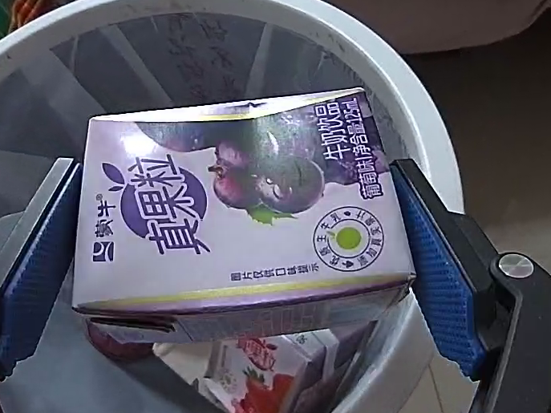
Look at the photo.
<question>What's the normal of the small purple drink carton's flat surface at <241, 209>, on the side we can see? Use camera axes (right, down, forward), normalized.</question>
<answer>[0.01, -0.39, -0.92]</answer>
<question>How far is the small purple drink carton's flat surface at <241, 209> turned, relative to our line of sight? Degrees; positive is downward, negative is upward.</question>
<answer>-22</answer>
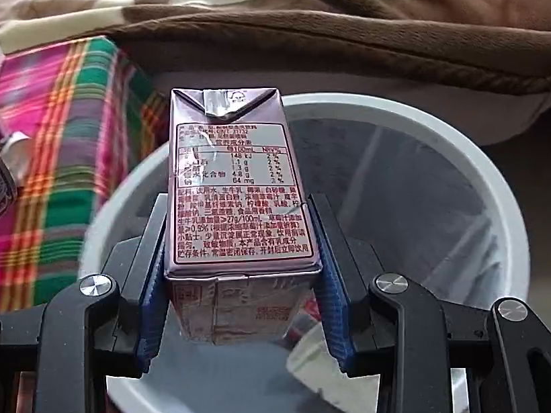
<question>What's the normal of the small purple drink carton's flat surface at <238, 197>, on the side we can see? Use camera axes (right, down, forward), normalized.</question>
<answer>[0.09, -0.57, -0.81]</answer>
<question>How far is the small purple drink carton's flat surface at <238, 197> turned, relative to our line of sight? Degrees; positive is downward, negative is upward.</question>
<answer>-36</answer>
